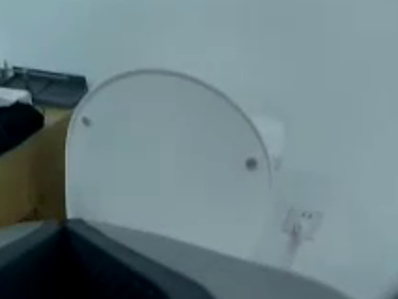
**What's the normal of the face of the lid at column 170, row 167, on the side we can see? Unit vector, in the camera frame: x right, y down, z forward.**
x=-0.21, y=0.39, z=-0.90

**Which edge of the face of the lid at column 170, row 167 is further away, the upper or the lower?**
the lower edge

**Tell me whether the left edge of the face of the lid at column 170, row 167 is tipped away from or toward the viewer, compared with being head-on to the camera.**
away from the viewer

